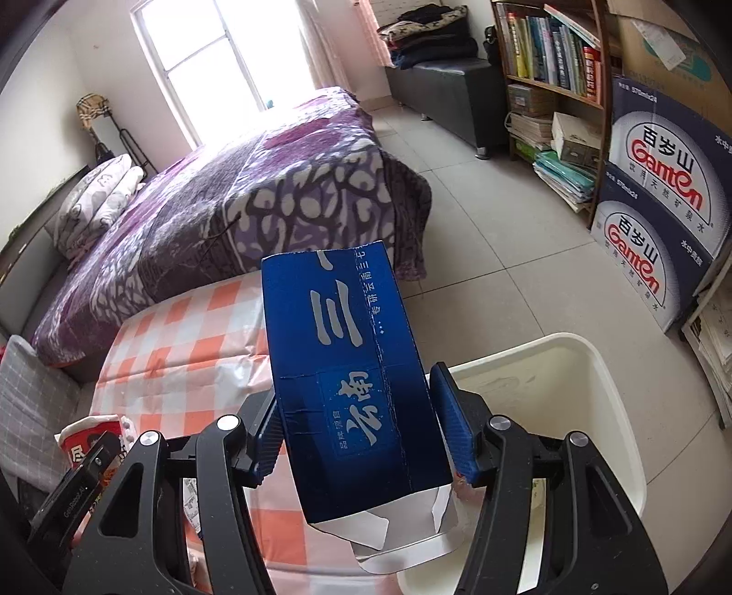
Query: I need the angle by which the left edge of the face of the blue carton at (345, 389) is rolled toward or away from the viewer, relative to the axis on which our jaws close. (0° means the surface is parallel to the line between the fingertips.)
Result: Toward the viewer by 7 deg.
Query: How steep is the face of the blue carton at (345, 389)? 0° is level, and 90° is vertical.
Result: 27 deg.
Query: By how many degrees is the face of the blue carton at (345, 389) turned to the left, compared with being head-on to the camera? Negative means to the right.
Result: -3
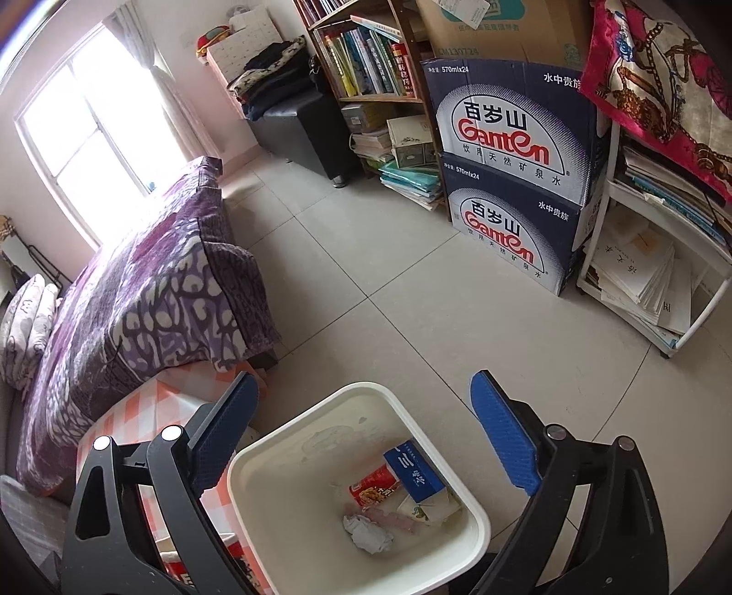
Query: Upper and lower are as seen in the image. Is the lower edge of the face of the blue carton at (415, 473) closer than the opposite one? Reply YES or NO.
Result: YES
